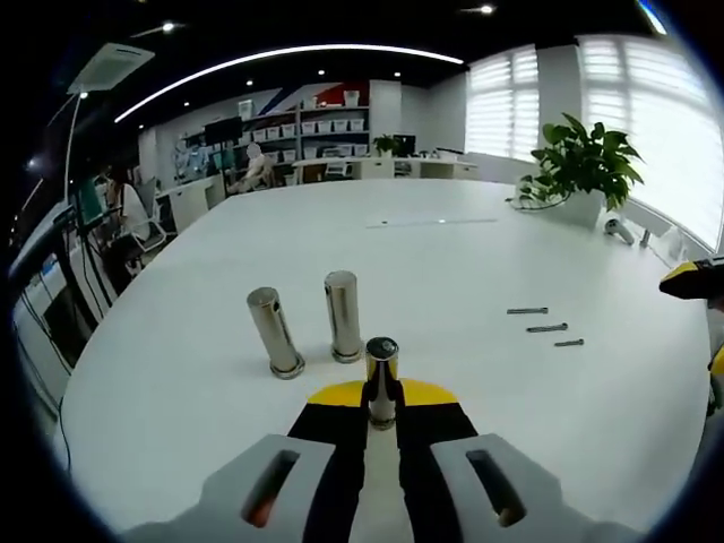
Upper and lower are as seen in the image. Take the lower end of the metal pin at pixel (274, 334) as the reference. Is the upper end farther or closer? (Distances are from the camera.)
Closer.
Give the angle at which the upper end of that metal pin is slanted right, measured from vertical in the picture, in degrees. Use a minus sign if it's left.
-18
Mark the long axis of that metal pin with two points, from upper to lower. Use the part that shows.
(260, 288) and (290, 379)
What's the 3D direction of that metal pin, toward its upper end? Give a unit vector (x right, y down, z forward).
(-0.01, -0.87, -0.49)
